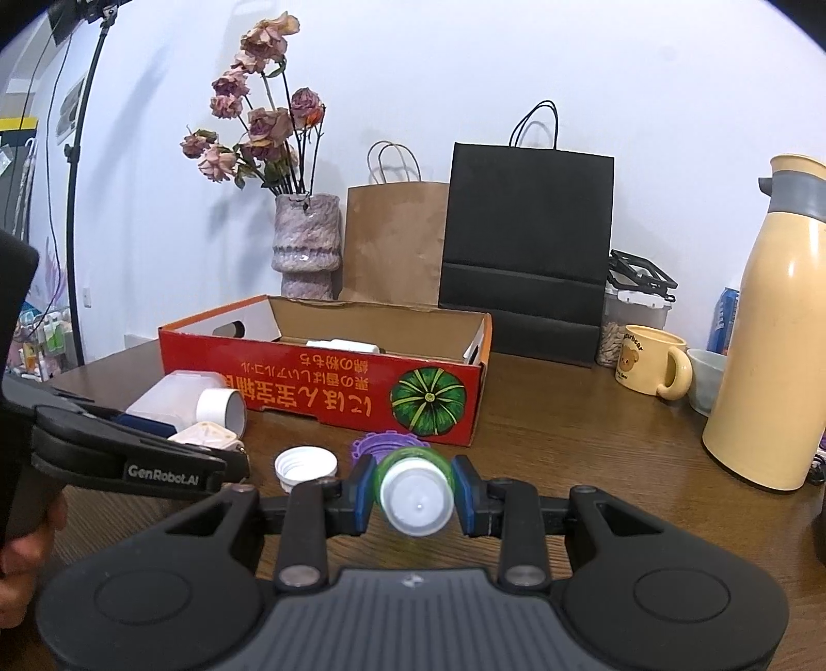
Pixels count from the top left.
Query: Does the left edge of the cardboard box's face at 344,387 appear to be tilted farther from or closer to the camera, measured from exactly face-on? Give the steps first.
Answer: Normal (right, down, forward): (-0.20, 0.28, -0.94)
Result: Farther from the camera.
